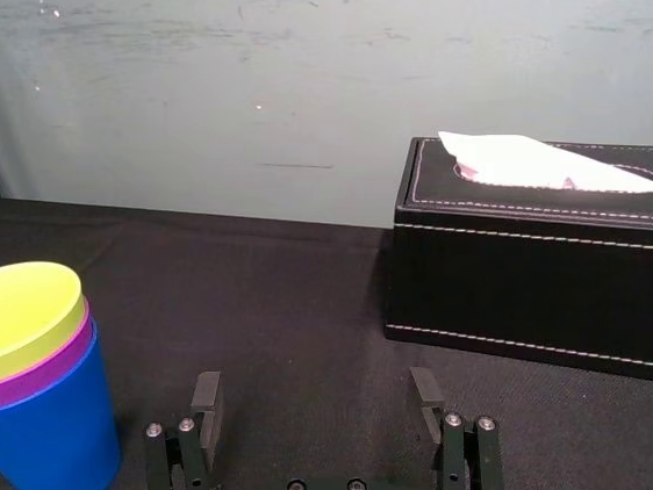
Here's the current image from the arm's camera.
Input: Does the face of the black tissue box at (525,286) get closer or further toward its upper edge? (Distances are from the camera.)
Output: Closer.
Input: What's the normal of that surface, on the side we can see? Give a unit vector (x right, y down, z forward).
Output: [-0.22, 0.51, -0.83]
